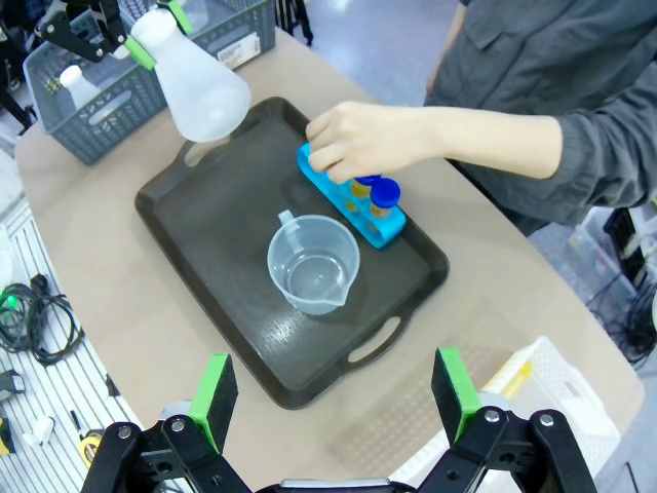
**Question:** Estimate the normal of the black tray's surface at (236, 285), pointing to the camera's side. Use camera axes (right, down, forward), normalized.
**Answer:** x=0.00, y=-0.33, z=-0.95

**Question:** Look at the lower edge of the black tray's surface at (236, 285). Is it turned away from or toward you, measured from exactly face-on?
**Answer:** Toward me.

